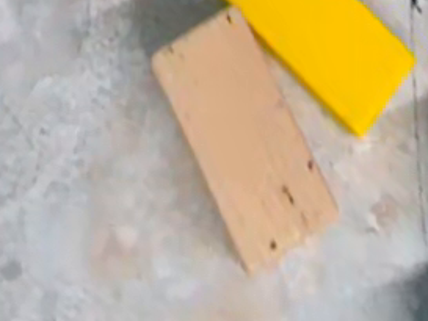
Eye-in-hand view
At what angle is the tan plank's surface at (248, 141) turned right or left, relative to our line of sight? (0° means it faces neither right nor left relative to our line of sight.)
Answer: Right by 4°
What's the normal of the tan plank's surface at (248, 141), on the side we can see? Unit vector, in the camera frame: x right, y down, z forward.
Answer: (0.04, 0.00, -1.00)
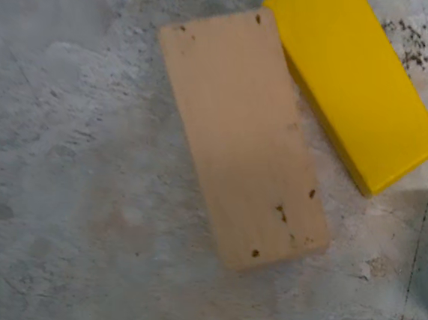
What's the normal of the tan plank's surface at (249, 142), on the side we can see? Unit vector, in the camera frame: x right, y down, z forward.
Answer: (-0.18, -0.18, -0.97)
